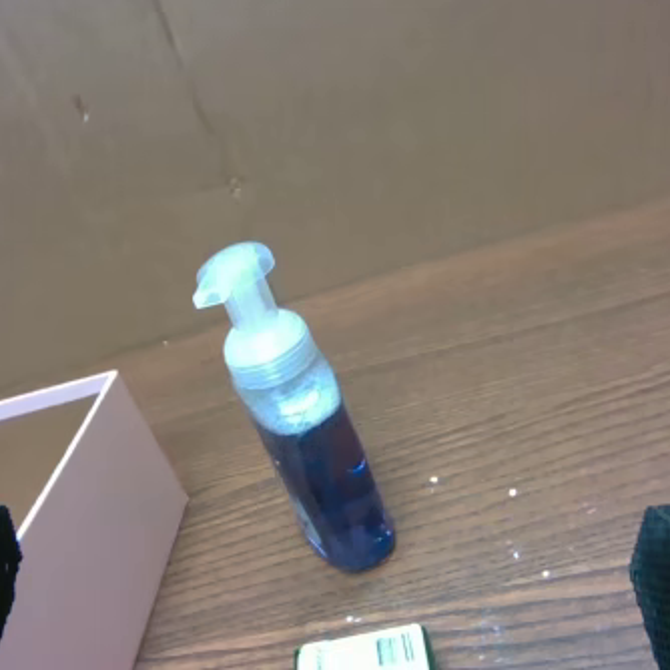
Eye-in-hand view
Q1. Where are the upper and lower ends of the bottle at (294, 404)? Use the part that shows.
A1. (224, 248) and (368, 568)

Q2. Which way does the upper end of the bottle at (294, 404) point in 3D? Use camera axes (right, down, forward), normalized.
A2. (-0.37, -0.89, -0.28)

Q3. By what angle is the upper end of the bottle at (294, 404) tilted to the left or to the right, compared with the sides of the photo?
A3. To the left by 24°

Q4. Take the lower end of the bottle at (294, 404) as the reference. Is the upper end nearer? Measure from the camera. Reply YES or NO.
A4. YES

